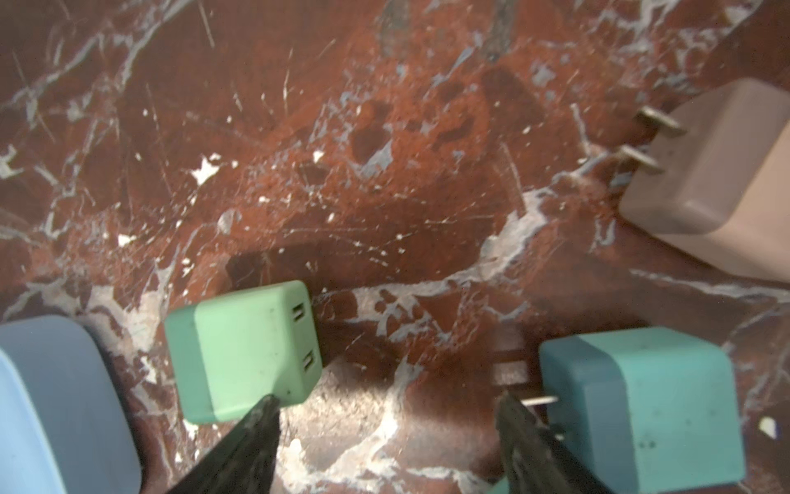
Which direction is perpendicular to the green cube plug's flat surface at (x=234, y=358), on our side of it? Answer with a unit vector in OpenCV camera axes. (-0.04, 0.02, -1.00)
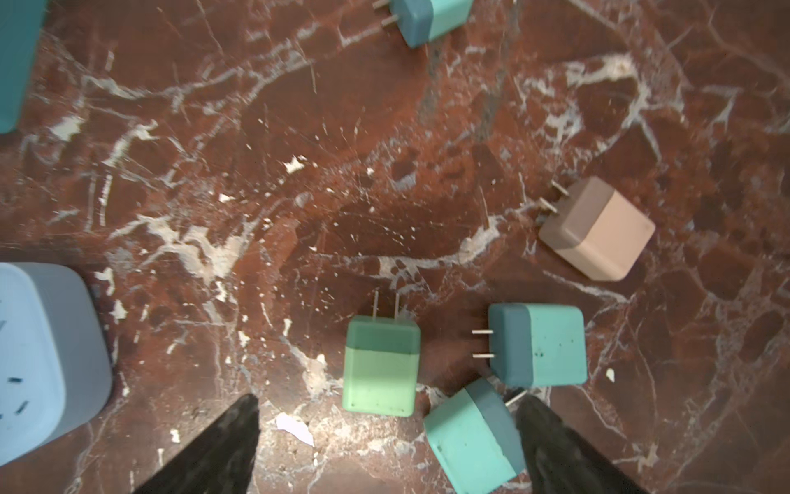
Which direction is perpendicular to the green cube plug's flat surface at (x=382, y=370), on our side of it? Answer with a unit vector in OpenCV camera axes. (0.03, -0.07, -1.00)
